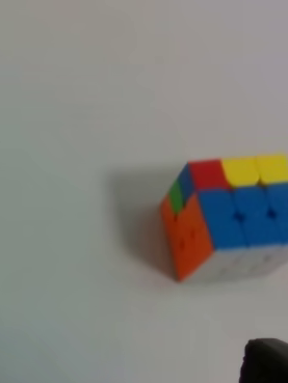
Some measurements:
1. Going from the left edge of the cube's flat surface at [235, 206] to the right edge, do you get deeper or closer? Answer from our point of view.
deeper
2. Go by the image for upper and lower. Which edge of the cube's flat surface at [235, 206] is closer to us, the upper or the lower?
lower
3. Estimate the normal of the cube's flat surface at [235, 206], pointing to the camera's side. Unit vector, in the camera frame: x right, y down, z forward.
[0.24, -0.45, -0.86]
